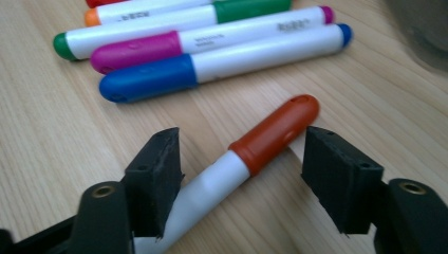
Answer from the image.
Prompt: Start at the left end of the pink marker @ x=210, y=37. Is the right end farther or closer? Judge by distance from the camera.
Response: farther

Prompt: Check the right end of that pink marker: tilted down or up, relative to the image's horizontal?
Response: up

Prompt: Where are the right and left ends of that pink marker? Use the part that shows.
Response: x=333, y=13 and x=91, y=62

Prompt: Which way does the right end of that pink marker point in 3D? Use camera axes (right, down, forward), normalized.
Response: [0.96, -0.25, 0.13]

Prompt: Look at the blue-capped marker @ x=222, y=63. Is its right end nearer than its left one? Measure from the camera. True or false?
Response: false

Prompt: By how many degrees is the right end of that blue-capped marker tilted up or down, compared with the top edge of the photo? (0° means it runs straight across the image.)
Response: up by 12°

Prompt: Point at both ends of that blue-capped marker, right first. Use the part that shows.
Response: x=351, y=35 and x=99, y=90

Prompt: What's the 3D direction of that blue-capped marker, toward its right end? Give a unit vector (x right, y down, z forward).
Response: [0.96, -0.25, 0.15]

